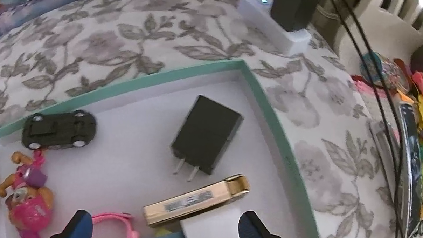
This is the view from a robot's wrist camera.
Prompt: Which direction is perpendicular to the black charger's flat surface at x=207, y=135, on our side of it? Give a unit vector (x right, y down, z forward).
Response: (0.06, -0.40, -0.91)

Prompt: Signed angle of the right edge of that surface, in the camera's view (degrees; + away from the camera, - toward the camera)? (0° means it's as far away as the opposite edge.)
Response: 3

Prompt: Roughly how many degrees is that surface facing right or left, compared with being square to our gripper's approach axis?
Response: Left by 10°

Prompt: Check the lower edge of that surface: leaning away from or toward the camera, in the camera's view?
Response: Toward

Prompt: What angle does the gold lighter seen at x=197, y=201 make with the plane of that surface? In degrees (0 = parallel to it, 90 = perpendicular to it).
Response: 6°

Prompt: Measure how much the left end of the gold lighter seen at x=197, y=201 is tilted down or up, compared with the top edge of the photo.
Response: Down by 19°

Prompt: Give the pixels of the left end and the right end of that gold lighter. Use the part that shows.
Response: x=144, y=218 and x=248, y=182

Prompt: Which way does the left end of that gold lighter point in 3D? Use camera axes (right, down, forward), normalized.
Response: (-0.92, 0.27, -0.29)

